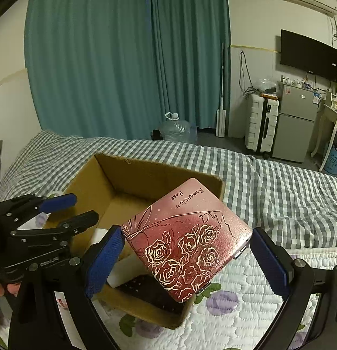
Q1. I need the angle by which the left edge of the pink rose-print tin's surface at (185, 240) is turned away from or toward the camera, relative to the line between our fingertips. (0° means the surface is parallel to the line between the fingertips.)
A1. 0°

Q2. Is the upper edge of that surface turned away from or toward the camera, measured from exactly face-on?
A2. away

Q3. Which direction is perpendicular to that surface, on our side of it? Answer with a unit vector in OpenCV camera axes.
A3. [-0.10, -0.62, -0.78]

